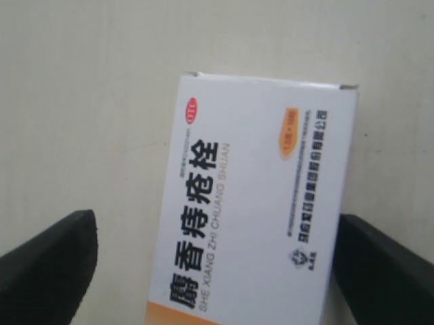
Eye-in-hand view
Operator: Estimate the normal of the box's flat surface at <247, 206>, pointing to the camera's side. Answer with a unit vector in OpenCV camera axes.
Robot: [-0.30, -0.01, -0.95]
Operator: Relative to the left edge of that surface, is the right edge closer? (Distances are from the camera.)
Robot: Yes.
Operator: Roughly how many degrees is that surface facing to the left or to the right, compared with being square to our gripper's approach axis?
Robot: Left by 19 degrees.
